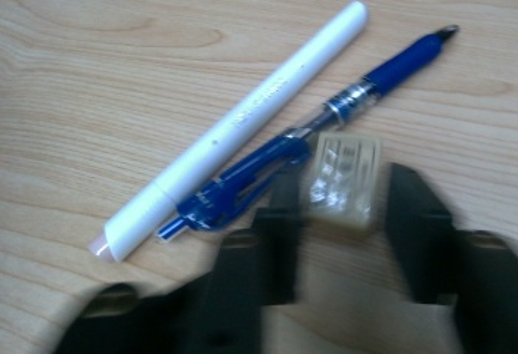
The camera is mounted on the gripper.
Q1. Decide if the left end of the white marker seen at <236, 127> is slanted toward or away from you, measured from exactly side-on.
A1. Toward

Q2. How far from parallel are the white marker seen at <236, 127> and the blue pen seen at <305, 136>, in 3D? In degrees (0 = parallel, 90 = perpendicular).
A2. 11 degrees

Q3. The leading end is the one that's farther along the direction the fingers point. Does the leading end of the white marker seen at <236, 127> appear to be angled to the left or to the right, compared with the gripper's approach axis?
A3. Right

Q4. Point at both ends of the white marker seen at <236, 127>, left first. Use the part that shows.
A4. <98, 256> and <365, 7>

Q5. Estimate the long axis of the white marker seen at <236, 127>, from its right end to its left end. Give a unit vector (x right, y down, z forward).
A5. [-0.67, 0.71, -0.23]

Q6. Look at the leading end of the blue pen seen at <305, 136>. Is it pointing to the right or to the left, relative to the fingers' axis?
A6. Right

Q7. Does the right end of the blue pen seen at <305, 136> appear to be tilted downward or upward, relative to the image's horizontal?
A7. Up

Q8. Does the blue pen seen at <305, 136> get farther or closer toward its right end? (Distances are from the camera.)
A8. Farther

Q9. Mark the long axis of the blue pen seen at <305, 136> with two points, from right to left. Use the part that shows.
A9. <456, 24> and <164, 243>

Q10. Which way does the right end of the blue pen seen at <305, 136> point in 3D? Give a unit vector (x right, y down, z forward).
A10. [0.79, -0.61, 0.11]

